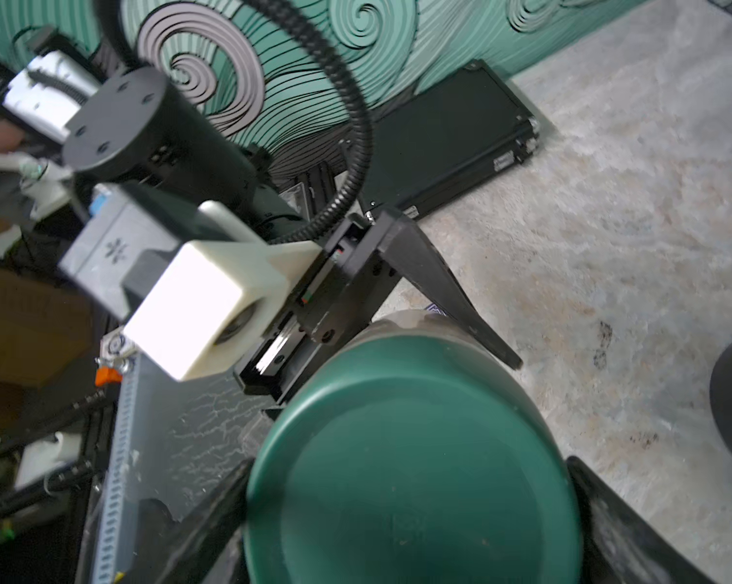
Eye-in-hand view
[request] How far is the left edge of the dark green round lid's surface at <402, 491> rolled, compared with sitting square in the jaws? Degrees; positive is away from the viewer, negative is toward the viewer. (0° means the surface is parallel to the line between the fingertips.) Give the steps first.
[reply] Normal (right, down, forward): (-0.17, 0.07, -0.98)
Line between the fingertips: (0.99, 0.01, -0.12)
Result: 3
